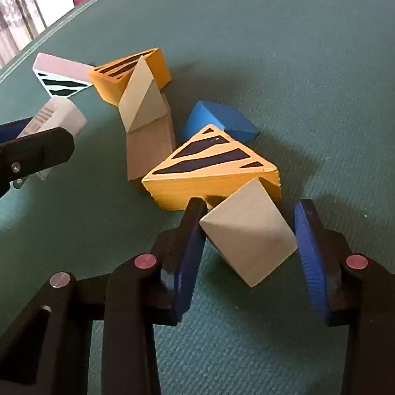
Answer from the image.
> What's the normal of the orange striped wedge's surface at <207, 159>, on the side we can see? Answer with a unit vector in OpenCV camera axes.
x=-0.27, y=-0.46, z=-0.85
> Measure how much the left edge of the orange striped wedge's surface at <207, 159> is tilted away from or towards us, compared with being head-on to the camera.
away by 17 degrees
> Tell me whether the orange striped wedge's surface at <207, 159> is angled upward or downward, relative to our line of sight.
up
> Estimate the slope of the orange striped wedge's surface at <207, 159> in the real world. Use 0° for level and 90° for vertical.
0 degrees
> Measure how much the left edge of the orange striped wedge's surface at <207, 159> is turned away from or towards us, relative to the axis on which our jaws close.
away by 8 degrees
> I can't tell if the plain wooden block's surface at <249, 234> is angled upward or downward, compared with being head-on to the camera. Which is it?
down
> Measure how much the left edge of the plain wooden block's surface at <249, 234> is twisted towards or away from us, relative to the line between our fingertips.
towards by 18 degrees
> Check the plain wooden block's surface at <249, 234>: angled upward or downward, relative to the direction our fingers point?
up
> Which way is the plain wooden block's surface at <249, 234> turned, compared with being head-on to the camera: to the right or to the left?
right
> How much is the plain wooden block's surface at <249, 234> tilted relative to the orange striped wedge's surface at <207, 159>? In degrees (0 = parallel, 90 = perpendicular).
44 degrees
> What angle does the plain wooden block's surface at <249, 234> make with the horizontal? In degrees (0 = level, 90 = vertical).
44 degrees
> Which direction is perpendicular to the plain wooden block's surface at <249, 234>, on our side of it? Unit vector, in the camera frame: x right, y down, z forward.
x=0.14, y=0.14, z=-0.98
